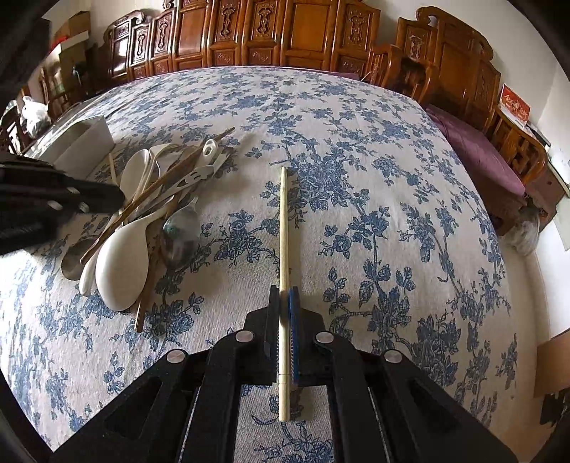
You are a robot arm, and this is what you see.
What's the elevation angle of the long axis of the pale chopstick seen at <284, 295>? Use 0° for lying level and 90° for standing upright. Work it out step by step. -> Ends: upper <283, 166>; lower <285, 421>
Axis, lower to upper (right, down, forward): (-0.01, -0.78, 0.62)
Up: (0.05, -0.58, -0.81)
Result: 3 deg
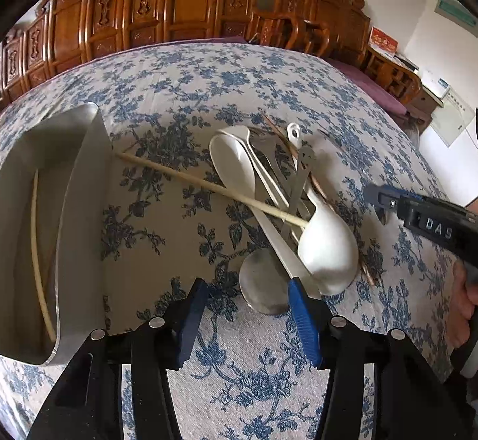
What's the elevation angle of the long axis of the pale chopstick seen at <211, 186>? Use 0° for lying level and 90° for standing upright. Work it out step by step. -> Ends: right <307, 225>; left <115, 153>
Axis, left to right (right, down, forward): (0.91, 0.38, -0.16)
Up: (0.13, -0.48, -0.87)
Result: 4 deg
